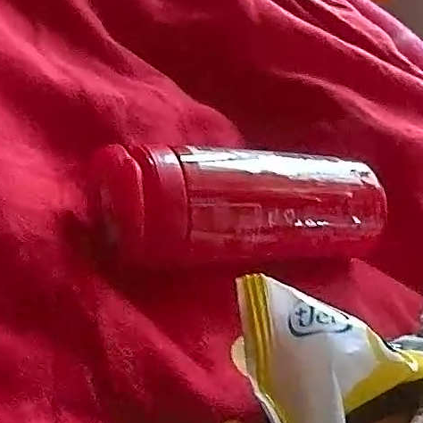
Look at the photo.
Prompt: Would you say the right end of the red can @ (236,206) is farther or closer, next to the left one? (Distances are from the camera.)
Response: farther

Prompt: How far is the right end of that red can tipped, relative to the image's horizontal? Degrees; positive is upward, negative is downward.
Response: -1

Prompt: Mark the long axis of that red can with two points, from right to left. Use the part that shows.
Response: (385,212) and (88,206)

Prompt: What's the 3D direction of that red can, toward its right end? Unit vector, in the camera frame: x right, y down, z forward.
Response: (0.87, 0.01, 0.49)

